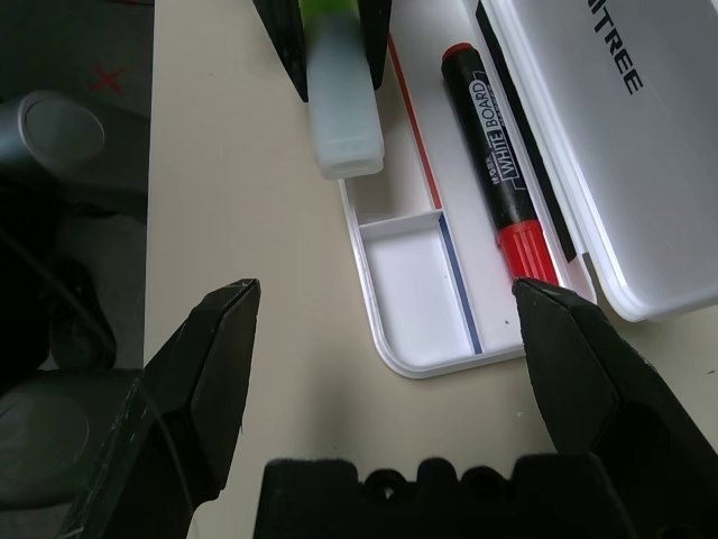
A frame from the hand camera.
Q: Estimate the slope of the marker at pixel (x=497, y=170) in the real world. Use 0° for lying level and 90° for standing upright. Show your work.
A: Ends: upper (x=454, y=45); lower (x=537, y=289)
Axis, lower to upper (right, down, forward): [-0.21, -0.94, 0.28]
Up: [-0.08, -0.28, -0.96]
Result: 1°
